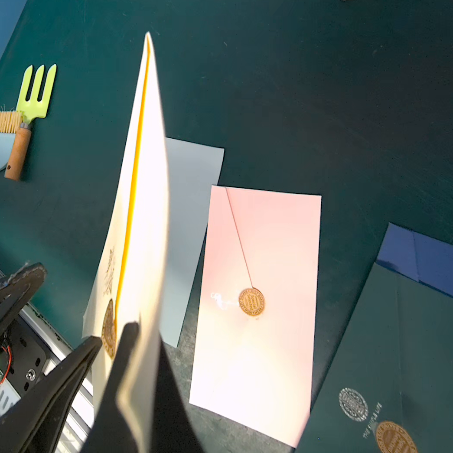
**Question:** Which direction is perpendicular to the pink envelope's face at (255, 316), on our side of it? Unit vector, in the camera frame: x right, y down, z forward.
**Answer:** x=-0.13, y=-0.05, z=-0.99

